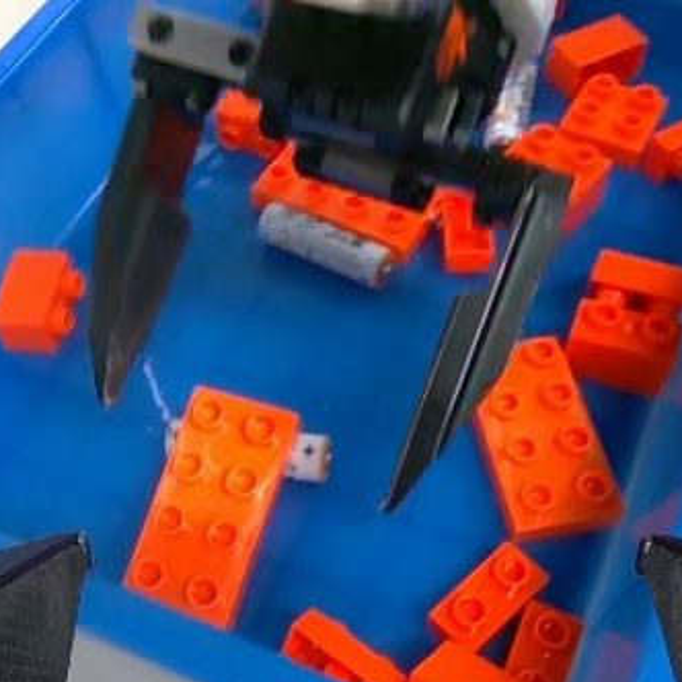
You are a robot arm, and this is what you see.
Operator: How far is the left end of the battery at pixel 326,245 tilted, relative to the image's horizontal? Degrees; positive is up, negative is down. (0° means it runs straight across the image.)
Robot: 23
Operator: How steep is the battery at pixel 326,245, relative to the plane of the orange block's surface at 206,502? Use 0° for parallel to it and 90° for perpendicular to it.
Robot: 4°
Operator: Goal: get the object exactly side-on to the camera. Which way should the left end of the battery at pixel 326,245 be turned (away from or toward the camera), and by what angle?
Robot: turn it toward the camera by 23°
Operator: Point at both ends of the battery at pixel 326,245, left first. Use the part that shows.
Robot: 260,217 and 391,272
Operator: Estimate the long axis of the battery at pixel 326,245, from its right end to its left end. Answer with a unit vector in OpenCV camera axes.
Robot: x=-0.86, y=-0.39, z=0.33
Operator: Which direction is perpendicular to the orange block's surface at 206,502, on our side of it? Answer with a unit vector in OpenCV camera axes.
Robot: x=-0.05, y=-0.46, z=-0.88
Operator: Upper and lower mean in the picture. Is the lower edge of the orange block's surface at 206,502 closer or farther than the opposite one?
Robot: closer
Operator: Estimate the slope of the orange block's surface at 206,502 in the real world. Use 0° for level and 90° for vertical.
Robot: 8°
